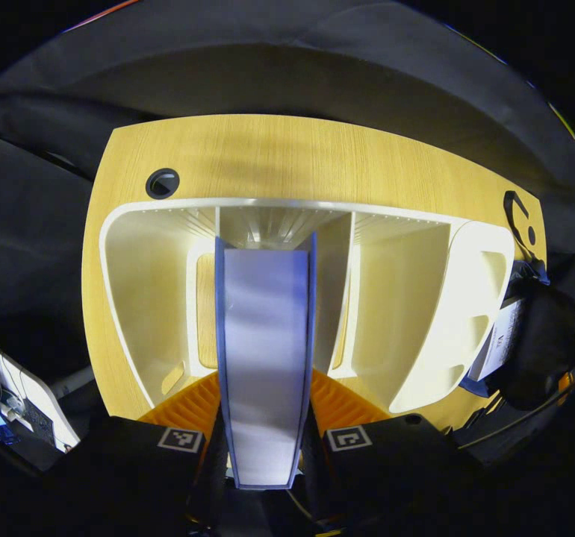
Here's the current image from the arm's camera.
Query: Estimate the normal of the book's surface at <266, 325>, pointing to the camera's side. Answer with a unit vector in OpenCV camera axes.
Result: x=0.10, y=-0.03, z=-0.99
